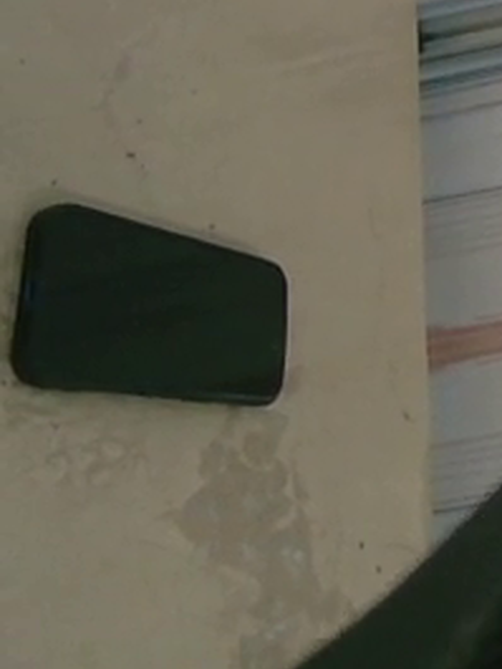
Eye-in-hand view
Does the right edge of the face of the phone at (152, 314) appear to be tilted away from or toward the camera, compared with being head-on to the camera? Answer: away
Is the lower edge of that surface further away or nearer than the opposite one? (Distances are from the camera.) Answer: nearer
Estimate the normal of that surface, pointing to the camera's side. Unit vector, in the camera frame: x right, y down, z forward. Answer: (0.79, -0.11, -0.60)
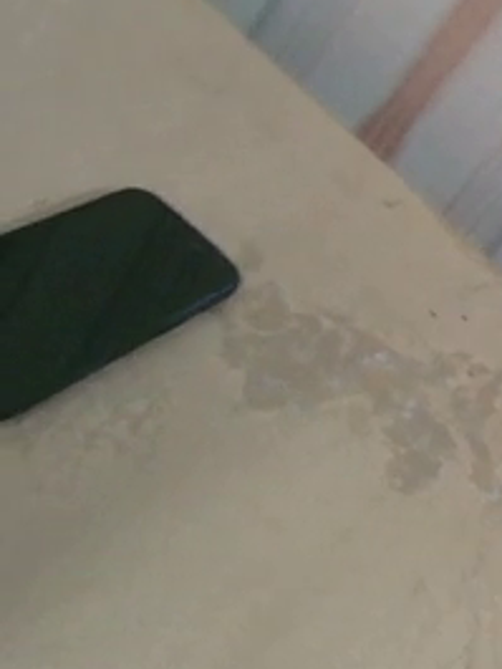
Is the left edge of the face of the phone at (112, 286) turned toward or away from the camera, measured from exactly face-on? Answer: toward
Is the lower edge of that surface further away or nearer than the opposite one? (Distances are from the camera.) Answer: nearer
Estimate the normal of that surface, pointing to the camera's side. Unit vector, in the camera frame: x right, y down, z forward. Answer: (0.38, -0.56, -0.73)
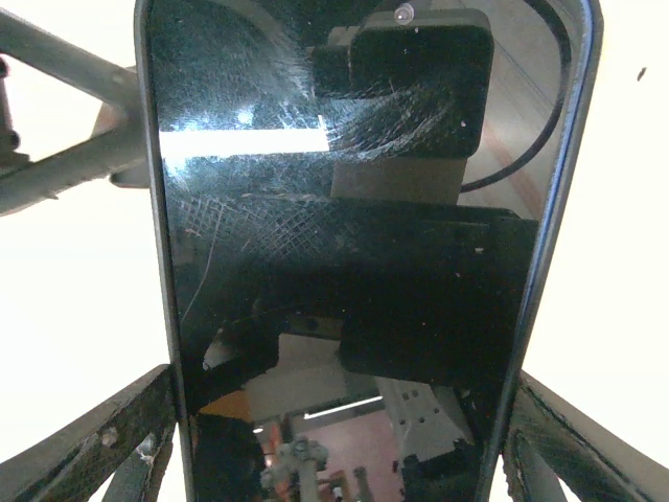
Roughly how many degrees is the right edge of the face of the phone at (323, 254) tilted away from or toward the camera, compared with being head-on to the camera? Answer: 6 degrees toward
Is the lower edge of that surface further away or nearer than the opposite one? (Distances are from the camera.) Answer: further away
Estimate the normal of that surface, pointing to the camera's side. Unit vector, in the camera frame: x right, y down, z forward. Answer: (-0.08, 0.26, -0.96)
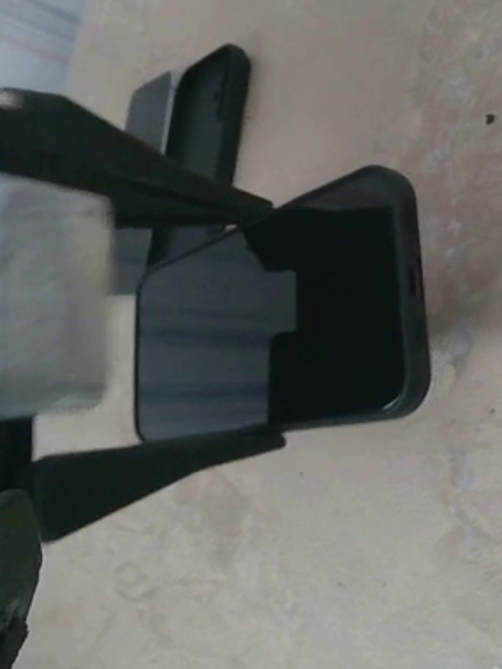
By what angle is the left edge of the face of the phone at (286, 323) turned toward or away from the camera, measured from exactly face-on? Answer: 48 degrees away
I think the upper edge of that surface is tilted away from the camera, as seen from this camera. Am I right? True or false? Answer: true
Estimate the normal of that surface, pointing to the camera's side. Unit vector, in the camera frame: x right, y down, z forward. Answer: (-0.77, -0.08, -0.63)
